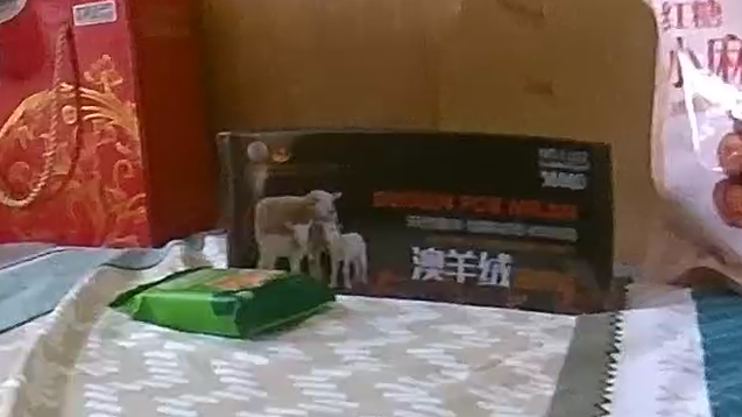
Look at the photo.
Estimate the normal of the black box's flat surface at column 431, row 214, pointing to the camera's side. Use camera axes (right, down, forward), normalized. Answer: (-0.21, 0.09, -0.97)
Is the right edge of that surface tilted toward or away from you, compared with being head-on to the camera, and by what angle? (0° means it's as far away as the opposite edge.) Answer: Toward by 8 degrees.
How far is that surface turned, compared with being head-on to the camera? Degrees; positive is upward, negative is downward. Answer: -6
